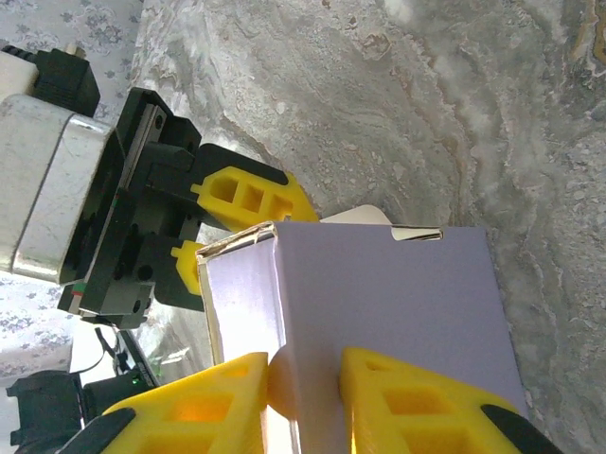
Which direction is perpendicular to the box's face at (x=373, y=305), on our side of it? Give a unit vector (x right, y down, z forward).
[0.66, -0.26, -0.71]
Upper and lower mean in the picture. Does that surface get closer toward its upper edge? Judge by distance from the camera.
nope
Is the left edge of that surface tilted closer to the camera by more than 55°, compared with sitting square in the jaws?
nope
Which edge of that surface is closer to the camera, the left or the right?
left
